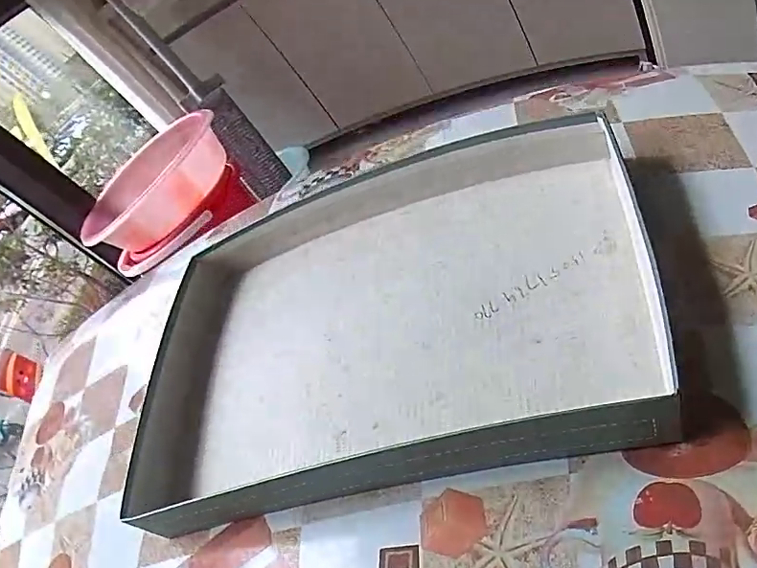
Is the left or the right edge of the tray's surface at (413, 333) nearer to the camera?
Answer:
Right.
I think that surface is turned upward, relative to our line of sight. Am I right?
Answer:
Yes.
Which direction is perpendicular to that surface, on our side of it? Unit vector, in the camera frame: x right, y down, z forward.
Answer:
[-0.48, -0.64, -0.61]
